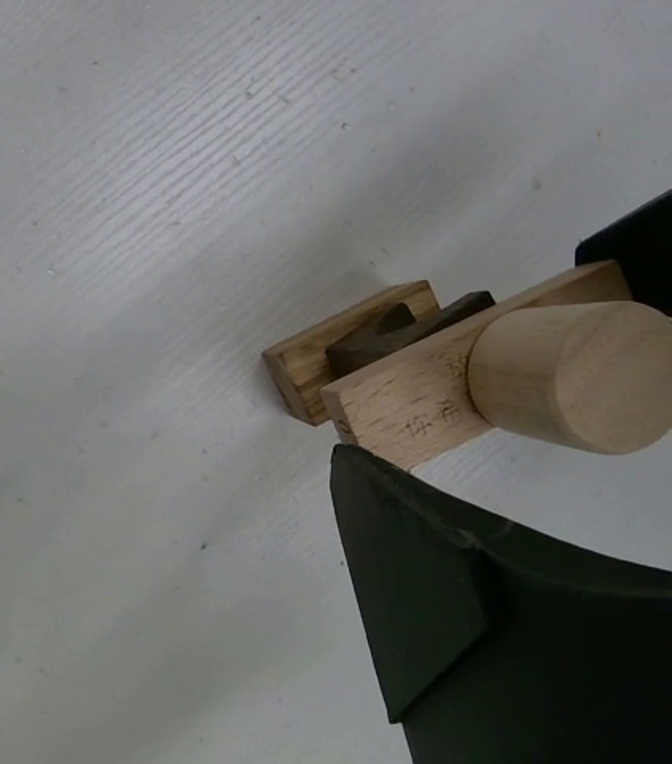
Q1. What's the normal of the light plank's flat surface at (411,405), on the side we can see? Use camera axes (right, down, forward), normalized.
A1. [0.30, 0.06, -0.95]

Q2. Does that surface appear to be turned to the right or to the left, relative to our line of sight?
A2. to the right

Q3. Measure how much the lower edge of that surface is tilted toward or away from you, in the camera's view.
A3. away from me by 6 degrees

